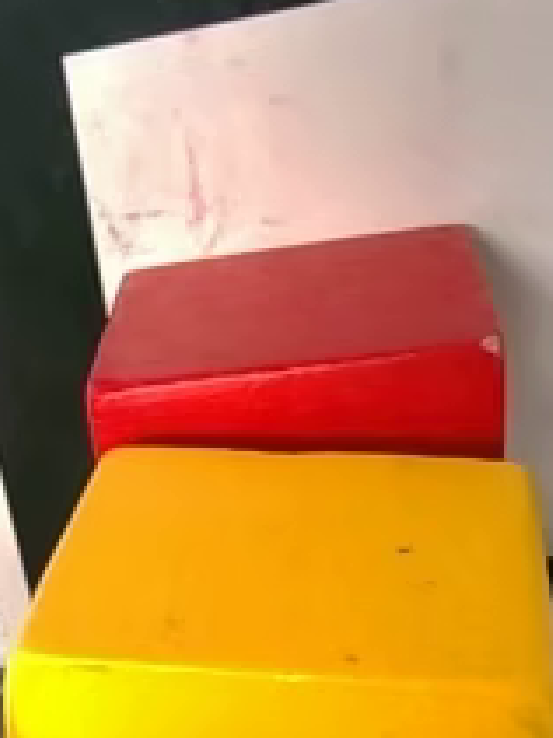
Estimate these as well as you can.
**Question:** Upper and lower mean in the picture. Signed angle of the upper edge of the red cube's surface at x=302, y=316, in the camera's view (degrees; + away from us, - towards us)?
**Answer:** 71

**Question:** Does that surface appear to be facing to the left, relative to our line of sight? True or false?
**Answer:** True.

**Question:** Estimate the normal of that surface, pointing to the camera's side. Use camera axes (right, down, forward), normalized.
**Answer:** (-0.11, -0.93, -0.35)

